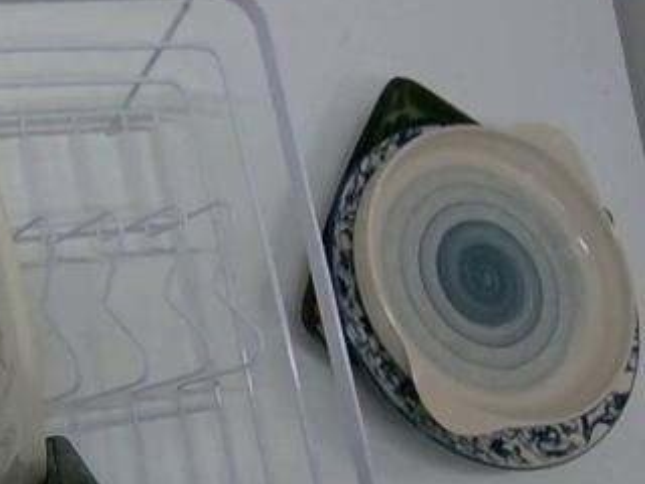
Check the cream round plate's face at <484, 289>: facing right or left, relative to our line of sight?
Right
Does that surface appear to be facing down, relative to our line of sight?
No
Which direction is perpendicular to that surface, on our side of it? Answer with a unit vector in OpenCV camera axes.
[0.53, -0.33, -0.78]
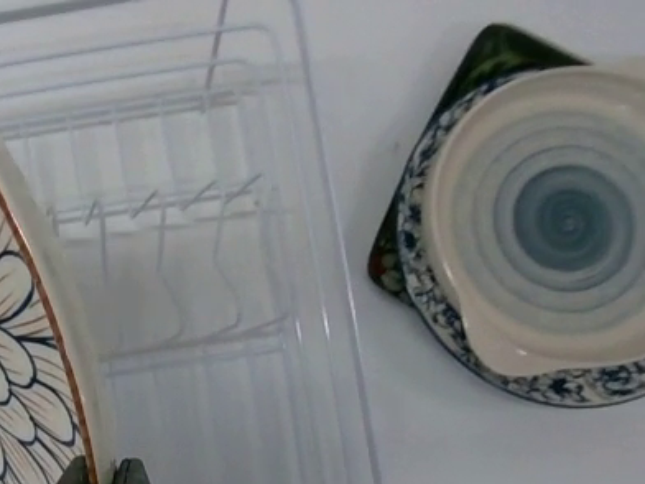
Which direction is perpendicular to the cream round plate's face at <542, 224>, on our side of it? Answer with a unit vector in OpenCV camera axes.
[0.25, -0.26, -0.93]
